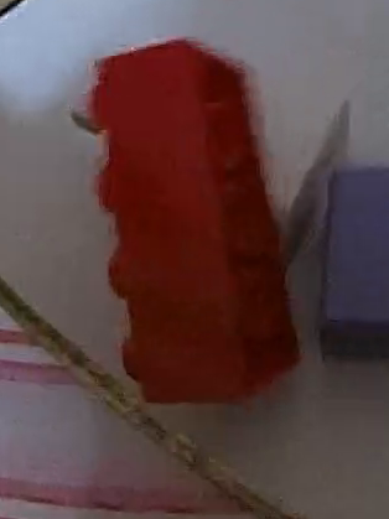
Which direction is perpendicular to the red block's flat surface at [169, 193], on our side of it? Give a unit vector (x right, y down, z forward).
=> [-0.37, 0.11, -0.92]
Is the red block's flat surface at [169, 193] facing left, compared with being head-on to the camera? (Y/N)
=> Y
